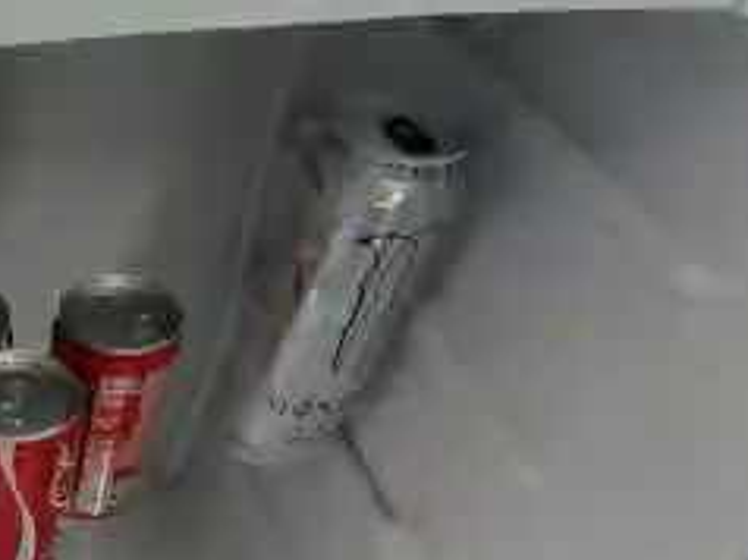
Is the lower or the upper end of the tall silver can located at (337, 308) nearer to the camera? upper
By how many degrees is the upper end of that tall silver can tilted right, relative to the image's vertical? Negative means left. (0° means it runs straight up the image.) 24
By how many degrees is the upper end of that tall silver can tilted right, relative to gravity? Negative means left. -1
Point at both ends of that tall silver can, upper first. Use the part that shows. (422, 119) and (266, 463)
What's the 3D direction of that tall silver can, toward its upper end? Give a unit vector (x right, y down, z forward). x=0.32, y=-0.84, z=-0.44
